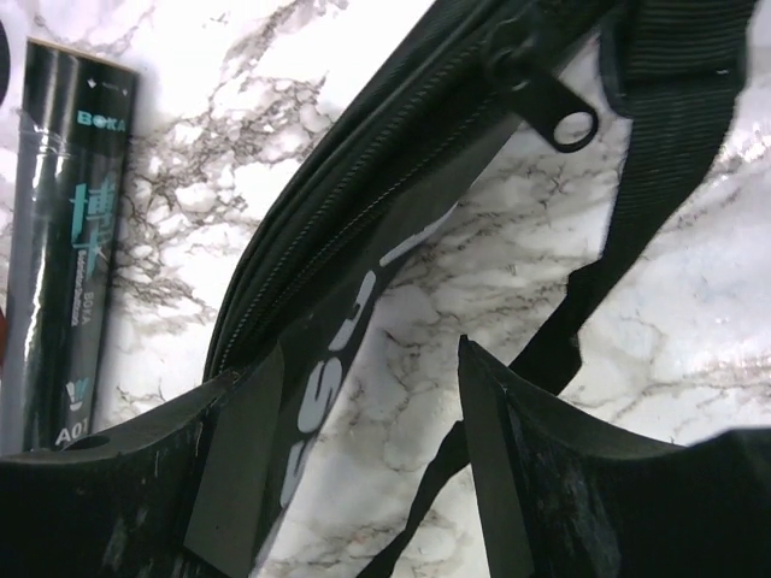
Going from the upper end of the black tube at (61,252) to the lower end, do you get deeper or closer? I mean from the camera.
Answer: Deeper
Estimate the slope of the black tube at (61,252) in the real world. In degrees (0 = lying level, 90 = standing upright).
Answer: 0°
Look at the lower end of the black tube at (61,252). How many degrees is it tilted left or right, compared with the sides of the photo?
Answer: Left by 6°
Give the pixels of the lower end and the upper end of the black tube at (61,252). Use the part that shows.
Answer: (40,451) and (83,53)
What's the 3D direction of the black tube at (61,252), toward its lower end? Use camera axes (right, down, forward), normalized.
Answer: [-0.29, 0.92, 0.26]
